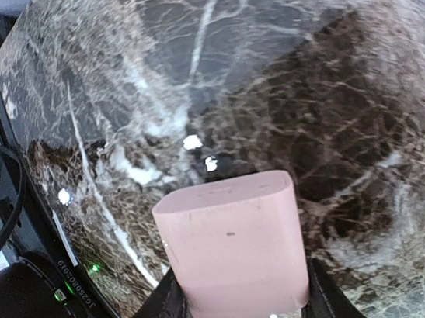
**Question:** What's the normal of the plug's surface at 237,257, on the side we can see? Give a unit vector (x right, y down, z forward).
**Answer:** [-0.18, 0.16, -0.97]

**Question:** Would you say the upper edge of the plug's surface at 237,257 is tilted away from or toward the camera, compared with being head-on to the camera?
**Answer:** Toward

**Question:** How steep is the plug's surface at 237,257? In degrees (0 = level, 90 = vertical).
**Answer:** 7 degrees

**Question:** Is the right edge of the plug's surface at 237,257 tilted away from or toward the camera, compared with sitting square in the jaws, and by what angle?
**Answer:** 3 degrees toward

